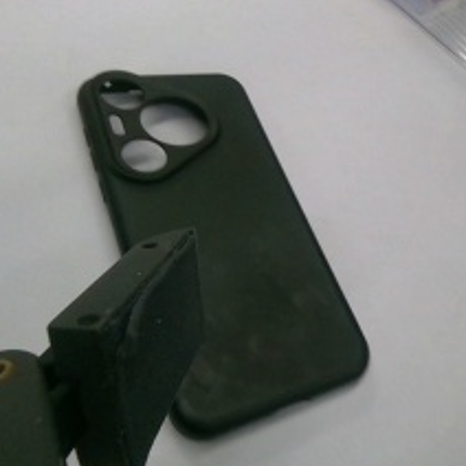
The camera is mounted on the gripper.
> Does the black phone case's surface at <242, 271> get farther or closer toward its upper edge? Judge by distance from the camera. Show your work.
Normal (right, down, forward): [0.15, -0.53, -0.84]
Result: farther
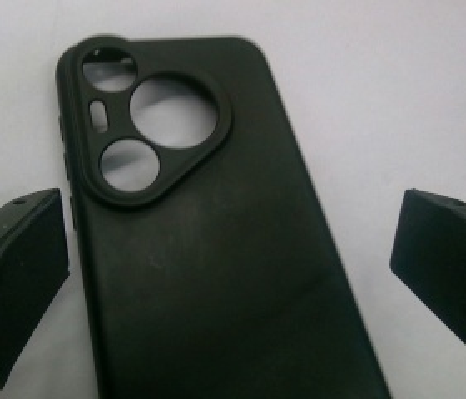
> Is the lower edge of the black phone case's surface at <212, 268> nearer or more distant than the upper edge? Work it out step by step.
Normal (right, down, forward): [0.24, -0.34, -0.91]
Result: nearer
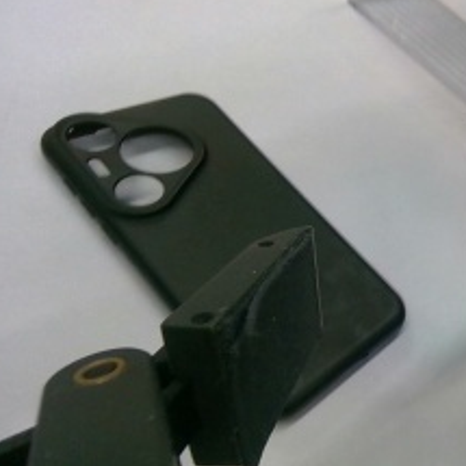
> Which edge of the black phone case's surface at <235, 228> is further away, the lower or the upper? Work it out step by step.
Normal (right, down, forward): [0.02, -0.59, -0.80]
Result: the upper edge
